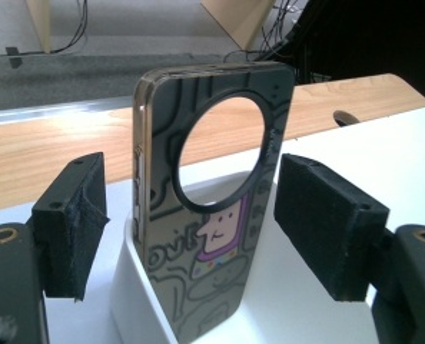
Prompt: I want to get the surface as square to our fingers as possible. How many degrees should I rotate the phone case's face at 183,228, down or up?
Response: Turn it 12 degrees up

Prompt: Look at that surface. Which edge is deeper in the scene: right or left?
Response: Right

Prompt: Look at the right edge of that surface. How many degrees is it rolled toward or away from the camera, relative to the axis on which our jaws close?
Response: 32 degrees away

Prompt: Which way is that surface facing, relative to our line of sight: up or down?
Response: Down

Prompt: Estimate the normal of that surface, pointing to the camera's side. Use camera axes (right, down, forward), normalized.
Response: x=0.65, y=0.42, z=-0.64

